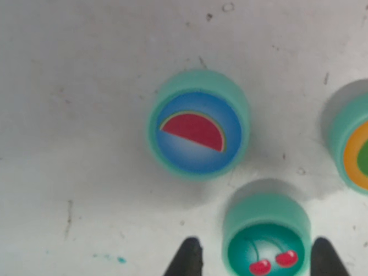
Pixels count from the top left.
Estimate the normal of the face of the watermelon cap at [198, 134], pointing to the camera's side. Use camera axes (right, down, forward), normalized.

[-0.15, 0.51, -0.85]

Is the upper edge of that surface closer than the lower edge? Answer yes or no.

yes

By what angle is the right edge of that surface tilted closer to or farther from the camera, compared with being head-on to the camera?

8° closer

